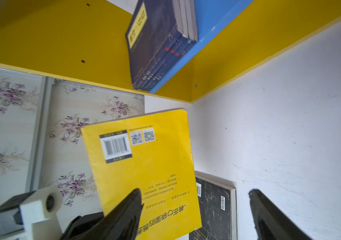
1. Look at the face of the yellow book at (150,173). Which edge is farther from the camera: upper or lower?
Lower
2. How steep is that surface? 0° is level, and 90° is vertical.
67 degrees
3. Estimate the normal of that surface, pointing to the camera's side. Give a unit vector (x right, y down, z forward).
[0.11, 0.11, -0.99]
